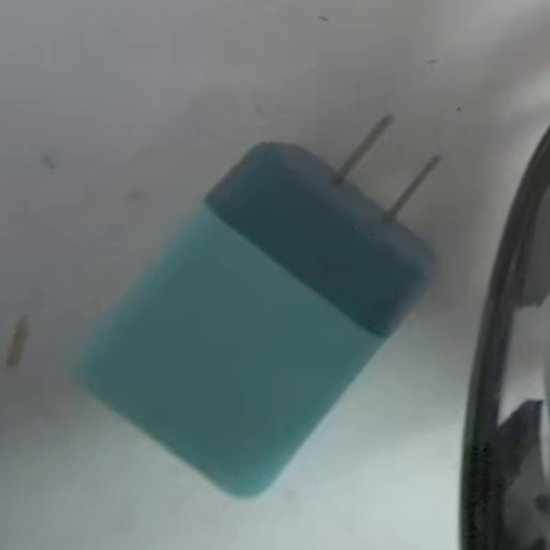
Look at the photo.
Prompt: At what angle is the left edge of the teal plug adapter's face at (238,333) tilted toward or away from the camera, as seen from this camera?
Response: 16° away.

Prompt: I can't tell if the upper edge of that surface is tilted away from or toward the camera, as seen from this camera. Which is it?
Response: Toward.

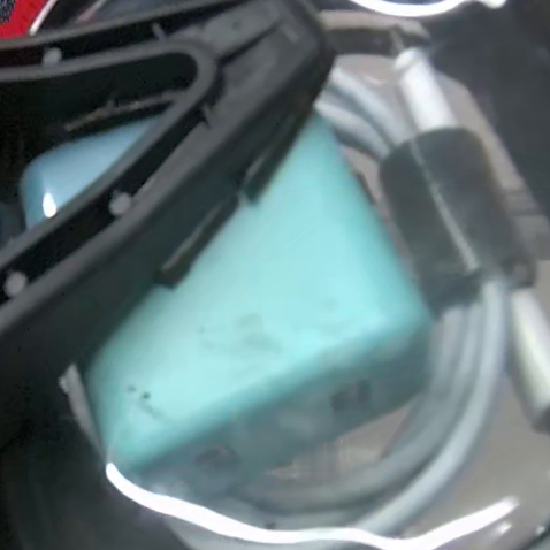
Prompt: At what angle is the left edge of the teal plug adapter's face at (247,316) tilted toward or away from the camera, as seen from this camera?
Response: 11° away.

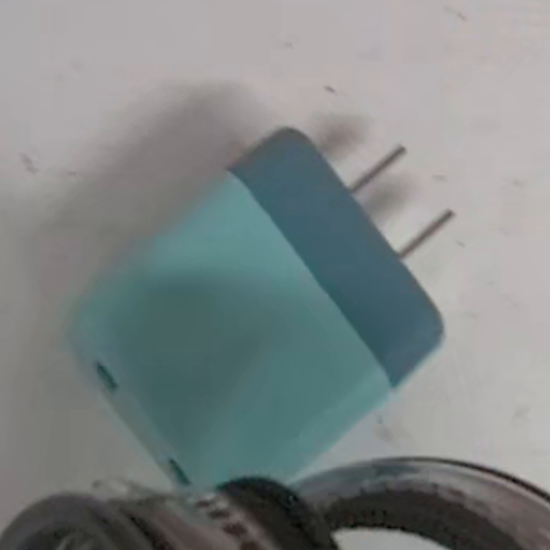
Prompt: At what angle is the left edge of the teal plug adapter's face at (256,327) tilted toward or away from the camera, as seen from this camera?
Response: 10° toward.

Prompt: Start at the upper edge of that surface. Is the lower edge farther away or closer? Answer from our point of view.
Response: Closer.

